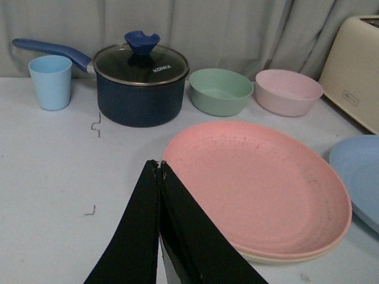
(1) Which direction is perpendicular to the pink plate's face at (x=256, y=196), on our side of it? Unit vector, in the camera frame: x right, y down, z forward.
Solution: (0.11, -0.79, -0.60)
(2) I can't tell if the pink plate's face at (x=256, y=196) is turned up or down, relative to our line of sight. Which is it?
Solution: Up.
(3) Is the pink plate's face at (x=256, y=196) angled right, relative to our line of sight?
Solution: Yes.
